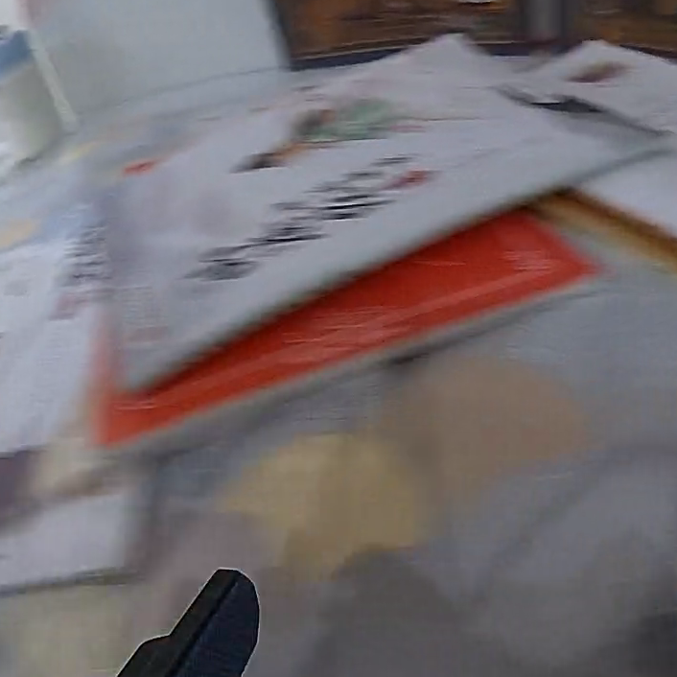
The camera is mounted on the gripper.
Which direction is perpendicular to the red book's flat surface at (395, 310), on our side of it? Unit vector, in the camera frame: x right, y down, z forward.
[-0.22, -0.71, -0.66]
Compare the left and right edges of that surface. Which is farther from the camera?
left
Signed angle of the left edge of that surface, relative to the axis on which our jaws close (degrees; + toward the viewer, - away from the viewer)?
-4
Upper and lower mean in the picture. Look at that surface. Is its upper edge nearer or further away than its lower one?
further away
